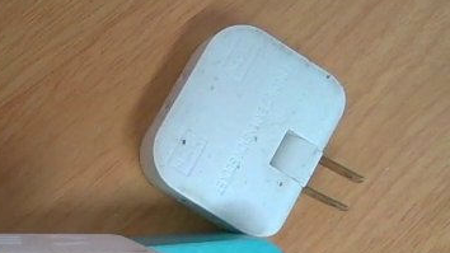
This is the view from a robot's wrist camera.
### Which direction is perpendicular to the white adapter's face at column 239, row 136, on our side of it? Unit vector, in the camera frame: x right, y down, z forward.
(0.42, -0.14, -0.90)

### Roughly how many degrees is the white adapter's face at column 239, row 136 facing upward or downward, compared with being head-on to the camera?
8° upward.

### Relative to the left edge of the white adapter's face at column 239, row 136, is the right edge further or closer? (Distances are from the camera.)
Further.

